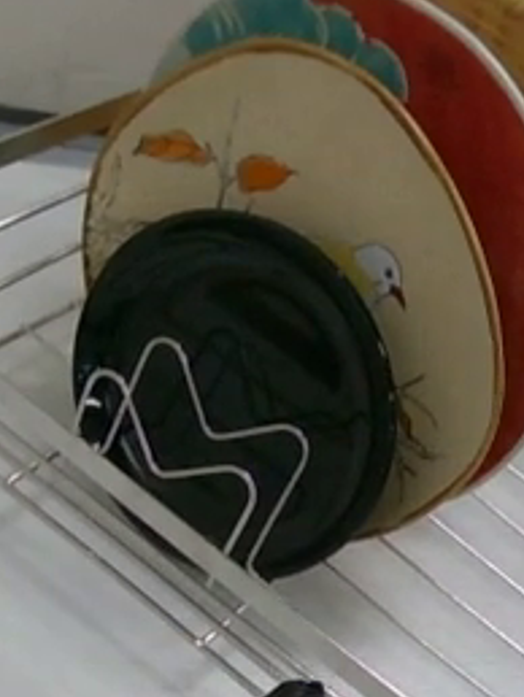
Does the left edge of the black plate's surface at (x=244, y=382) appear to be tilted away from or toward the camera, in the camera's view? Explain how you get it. Normal (right, down, forward): [-0.54, 0.16, -0.83]
Result: away from the camera
